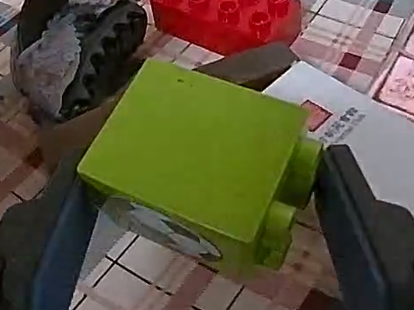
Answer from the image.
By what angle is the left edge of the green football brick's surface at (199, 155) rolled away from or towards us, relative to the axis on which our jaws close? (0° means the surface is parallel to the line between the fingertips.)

Away by 7 degrees

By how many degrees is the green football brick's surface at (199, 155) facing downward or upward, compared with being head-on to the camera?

Up by 23 degrees

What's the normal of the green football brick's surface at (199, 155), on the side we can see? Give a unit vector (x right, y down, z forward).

x=-0.11, y=-0.39, z=-0.91

